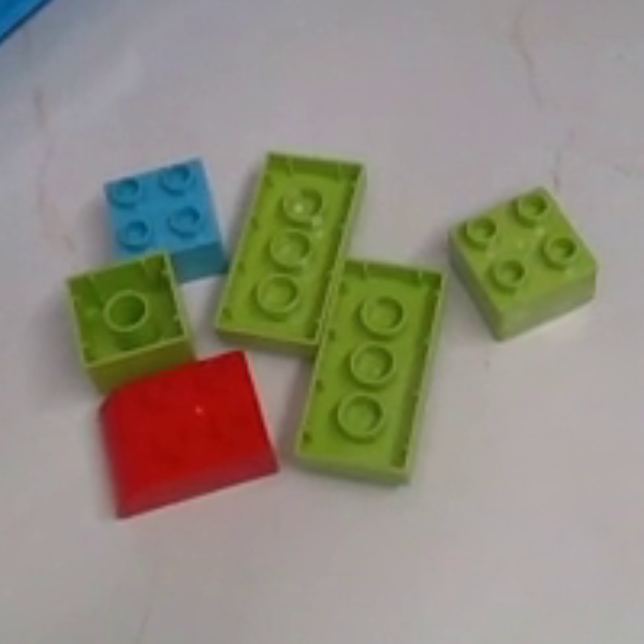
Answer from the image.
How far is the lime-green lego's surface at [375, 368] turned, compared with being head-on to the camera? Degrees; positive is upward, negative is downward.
27
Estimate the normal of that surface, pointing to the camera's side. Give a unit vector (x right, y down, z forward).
x=-0.12, y=-0.48, z=-0.87
